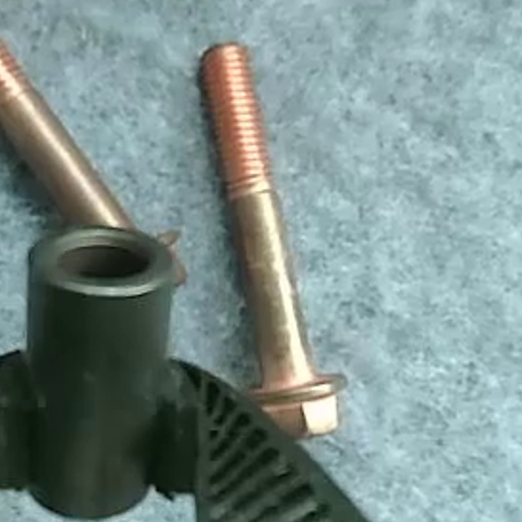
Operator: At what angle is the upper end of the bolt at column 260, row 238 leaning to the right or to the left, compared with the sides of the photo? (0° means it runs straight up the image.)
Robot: 11° left
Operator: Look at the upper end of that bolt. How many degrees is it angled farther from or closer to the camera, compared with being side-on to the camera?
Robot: 5° farther
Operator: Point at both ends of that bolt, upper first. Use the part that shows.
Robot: column 223, row 43 and column 299, row 437
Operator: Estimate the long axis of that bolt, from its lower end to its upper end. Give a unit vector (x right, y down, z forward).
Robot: (-0.18, -0.98, 0.06)
